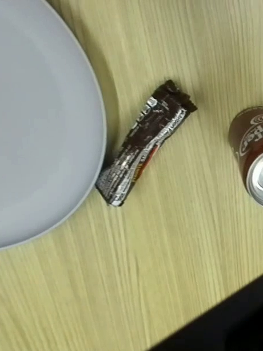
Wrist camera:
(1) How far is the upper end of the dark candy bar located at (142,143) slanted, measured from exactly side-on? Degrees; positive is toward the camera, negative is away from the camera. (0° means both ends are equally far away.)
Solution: 16
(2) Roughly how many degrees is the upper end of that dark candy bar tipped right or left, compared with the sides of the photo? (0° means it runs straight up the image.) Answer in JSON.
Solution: {"direction": "right", "degrees": 33}
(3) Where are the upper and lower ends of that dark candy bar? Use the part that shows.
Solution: (180,86) and (104,201)
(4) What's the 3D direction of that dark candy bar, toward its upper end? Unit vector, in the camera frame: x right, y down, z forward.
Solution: x=0.51, y=-0.80, z=-0.33
